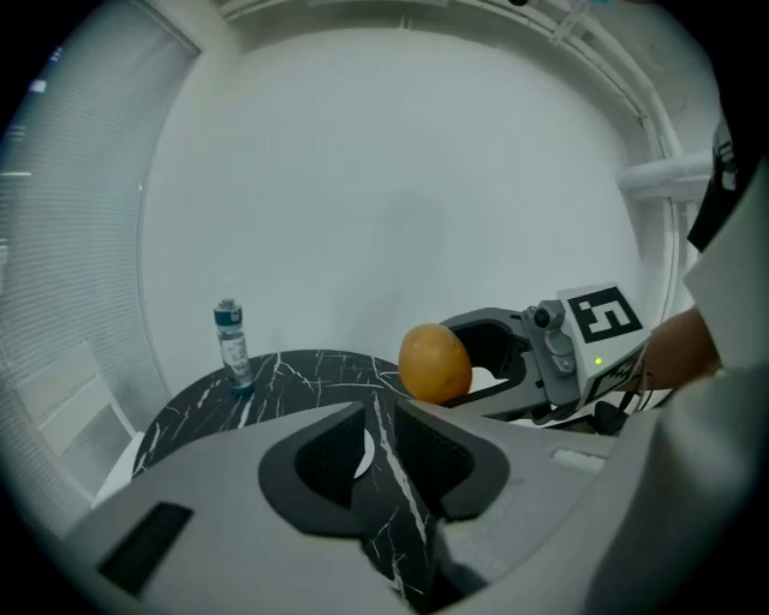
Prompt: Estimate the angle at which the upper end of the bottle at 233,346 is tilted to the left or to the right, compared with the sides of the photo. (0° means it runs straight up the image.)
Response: Left by 11°.

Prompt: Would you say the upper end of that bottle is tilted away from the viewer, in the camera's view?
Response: No.

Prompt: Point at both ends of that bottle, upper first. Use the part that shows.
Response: 226,298 and 244,393

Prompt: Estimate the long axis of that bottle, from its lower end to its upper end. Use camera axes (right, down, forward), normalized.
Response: x=0.11, y=-0.96, z=-0.24

